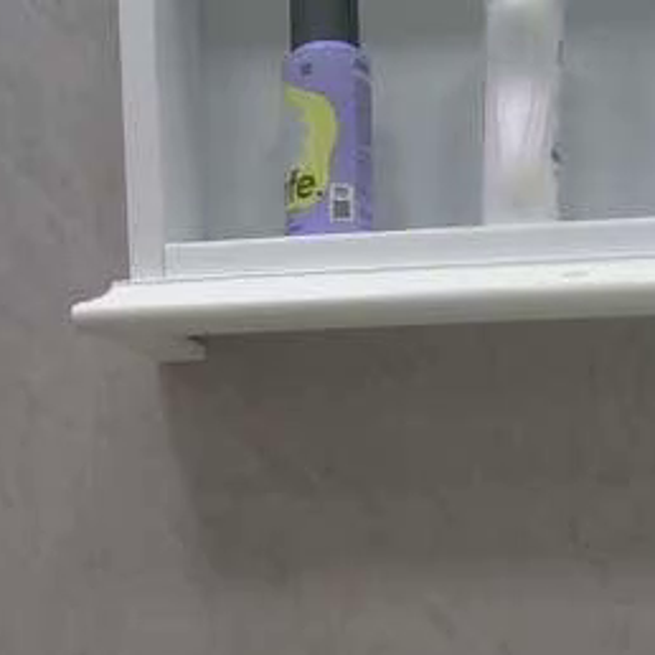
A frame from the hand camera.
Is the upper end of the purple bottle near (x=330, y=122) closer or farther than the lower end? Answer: Farther
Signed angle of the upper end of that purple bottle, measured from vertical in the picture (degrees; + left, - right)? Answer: 2
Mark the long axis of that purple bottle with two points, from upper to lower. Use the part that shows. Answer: (x=325, y=0) and (x=333, y=234)
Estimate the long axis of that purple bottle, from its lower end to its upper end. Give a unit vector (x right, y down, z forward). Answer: (-0.04, -0.97, 0.23)
